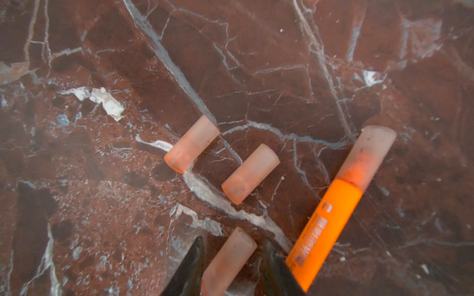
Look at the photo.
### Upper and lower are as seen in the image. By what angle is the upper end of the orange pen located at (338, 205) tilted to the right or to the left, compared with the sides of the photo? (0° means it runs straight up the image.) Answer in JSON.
{"direction": "right", "degrees": 31}

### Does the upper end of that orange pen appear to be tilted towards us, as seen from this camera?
Nope.

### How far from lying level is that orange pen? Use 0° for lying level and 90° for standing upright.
5°.

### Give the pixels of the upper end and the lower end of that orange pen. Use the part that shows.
(384, 127) and (293, 279)

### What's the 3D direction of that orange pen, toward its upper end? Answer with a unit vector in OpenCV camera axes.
x=0.59, y=-0.79, z=0.14

